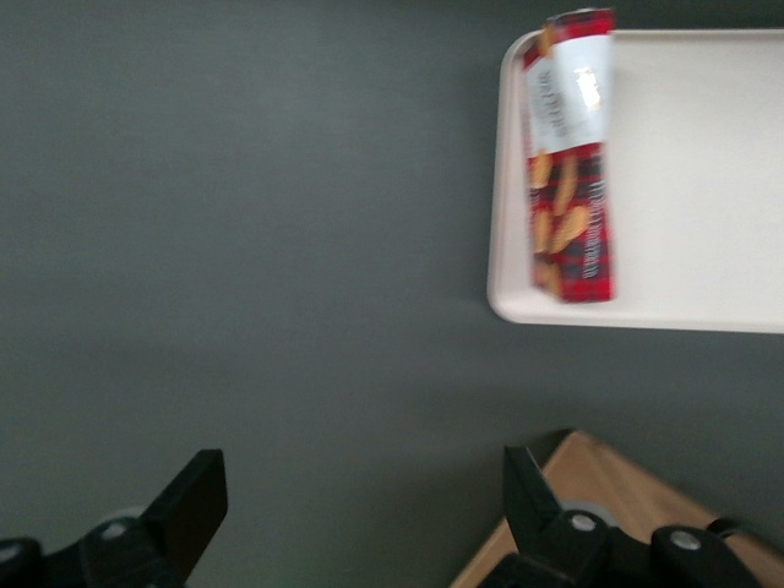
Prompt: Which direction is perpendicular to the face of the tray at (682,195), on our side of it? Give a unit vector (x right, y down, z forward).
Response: (-0.08, 0.17, -0.98)

